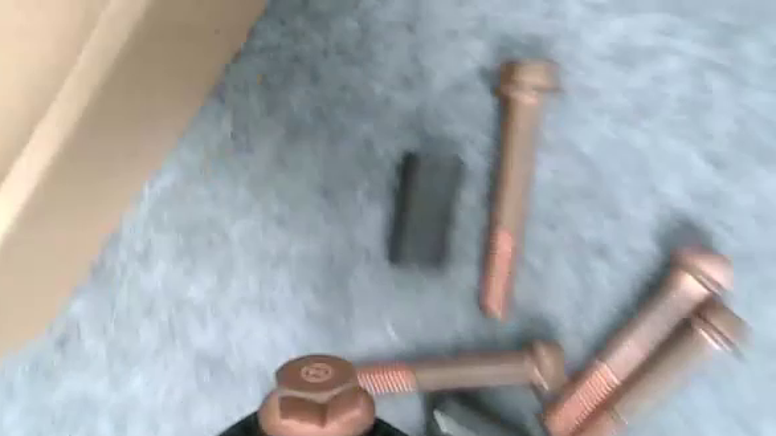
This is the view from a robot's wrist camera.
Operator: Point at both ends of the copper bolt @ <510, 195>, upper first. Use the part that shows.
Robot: <531, 59> and <491, 317>
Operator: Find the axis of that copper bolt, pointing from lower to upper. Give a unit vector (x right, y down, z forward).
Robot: x=0.07, y=-0.97, z=-0.22
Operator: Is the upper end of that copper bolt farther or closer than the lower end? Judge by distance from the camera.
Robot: closer
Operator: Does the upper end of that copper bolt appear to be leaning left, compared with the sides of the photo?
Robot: no
